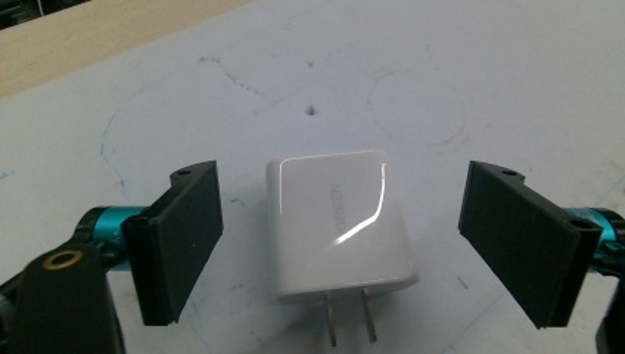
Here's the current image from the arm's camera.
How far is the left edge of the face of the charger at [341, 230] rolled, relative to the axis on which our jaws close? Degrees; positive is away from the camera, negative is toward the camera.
0
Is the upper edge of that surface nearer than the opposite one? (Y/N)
N
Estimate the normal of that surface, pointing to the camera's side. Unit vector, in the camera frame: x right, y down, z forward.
(0.01, -0.46, -0.89)
